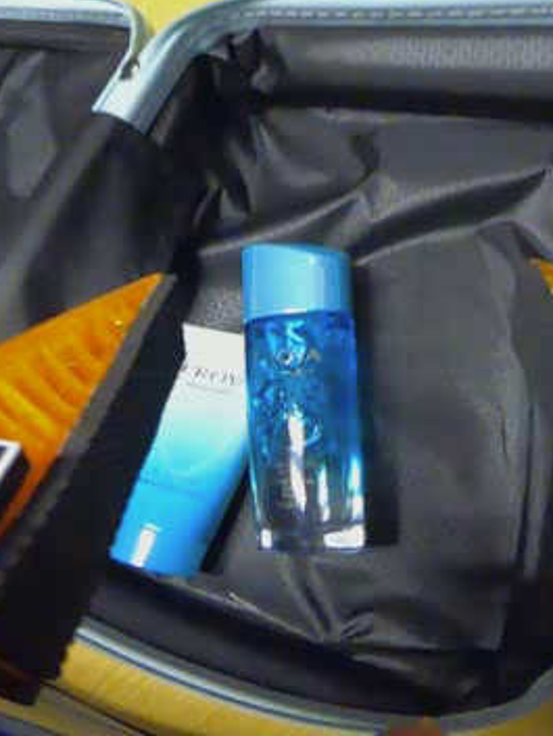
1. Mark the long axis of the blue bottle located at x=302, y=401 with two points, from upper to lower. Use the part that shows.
x=295, y=244 and x=312, y=553
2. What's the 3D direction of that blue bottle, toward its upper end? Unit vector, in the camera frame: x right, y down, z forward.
x=-0.02, y=-0.99, z=0.14
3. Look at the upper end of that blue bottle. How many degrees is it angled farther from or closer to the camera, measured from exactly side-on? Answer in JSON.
{"direction": "farther", "degrees": 5}
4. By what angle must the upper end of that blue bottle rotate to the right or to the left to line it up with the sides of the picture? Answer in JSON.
{"turn": "right", "degrees": 3}
